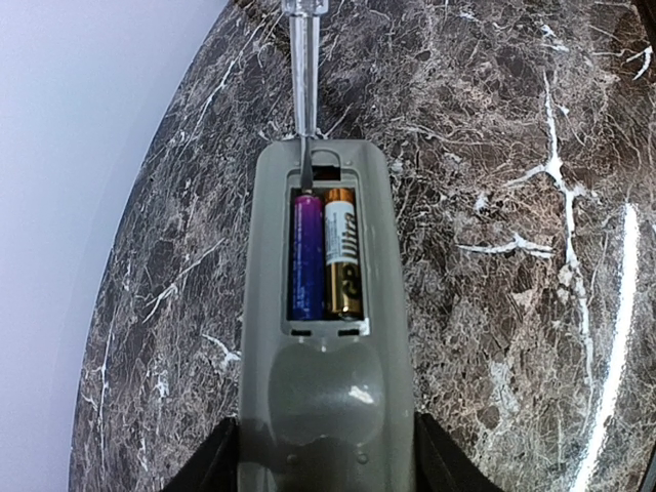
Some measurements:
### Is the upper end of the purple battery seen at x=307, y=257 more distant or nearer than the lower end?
more distant

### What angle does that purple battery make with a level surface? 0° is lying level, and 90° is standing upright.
7°

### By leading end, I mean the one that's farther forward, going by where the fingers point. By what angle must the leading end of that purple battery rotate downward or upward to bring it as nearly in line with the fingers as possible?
turn it down by 39°

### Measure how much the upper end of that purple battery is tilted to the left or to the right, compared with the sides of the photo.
right by 1°

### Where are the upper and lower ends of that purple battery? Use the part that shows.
x=308, y=195 and x=307, y=320

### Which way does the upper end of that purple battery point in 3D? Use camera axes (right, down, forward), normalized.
[-0.02, -0.89, 0.46]

